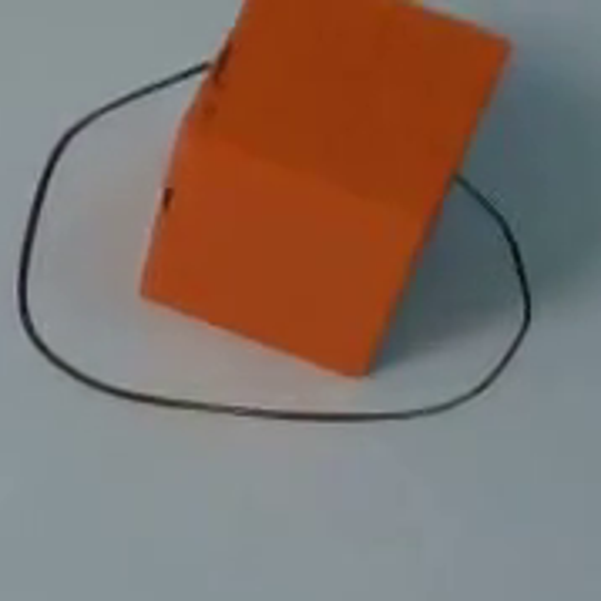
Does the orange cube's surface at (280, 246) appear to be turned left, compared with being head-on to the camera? yes
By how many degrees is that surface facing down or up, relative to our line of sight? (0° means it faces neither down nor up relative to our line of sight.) down by 47°
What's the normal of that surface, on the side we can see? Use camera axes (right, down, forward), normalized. [-0.28, 0.71, -0.64]
